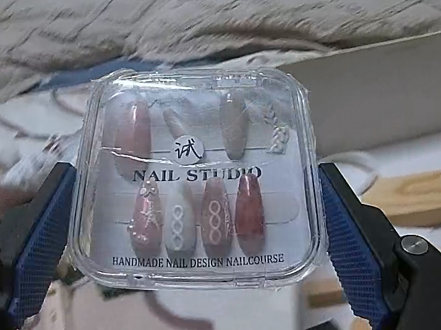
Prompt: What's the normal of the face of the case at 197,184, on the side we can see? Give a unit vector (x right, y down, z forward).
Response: x=-0.05, y=-0.40, z=-0.92

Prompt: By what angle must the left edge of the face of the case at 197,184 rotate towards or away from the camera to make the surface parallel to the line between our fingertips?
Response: Turn it towards the camera by 6 degrees

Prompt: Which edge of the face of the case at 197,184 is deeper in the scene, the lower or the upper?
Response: The upper edge

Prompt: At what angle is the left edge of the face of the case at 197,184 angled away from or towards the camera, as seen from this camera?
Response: Away from the camera by 6 degrees

